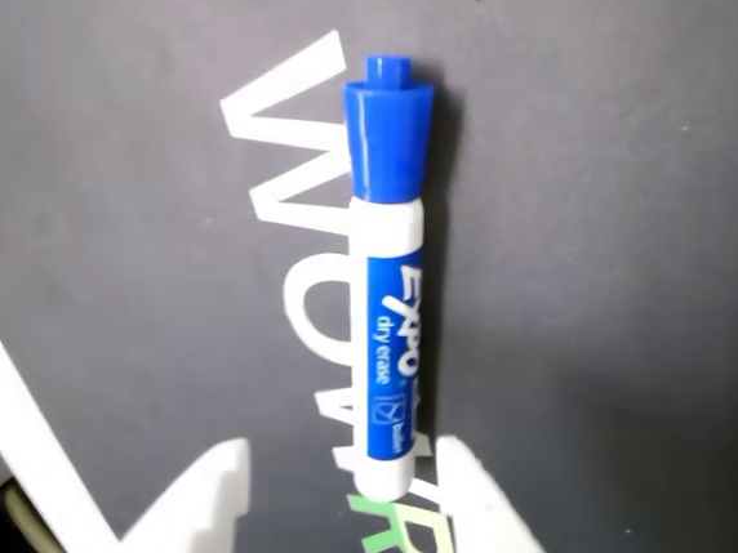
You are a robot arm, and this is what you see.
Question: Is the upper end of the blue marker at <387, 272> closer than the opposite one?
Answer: yes

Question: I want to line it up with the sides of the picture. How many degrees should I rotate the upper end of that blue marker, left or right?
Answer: turn it left by 1 degree

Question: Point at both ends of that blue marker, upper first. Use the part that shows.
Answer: <390, 55> and <383, 500>

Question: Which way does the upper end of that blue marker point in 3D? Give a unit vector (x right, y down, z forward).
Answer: [-0.01, -0.88, -0.47]

